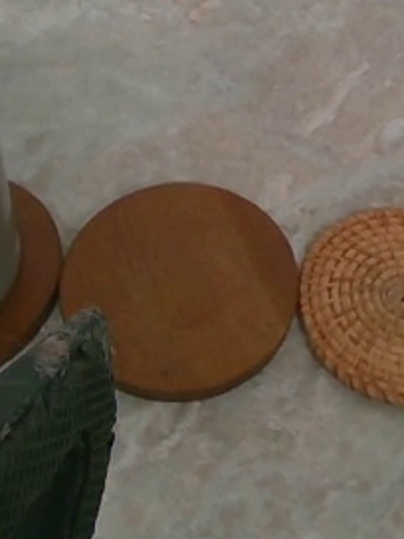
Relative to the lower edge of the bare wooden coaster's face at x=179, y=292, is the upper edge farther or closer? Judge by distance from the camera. farther
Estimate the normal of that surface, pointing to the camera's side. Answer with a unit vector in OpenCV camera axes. (0.01, -0.52, -0.85)
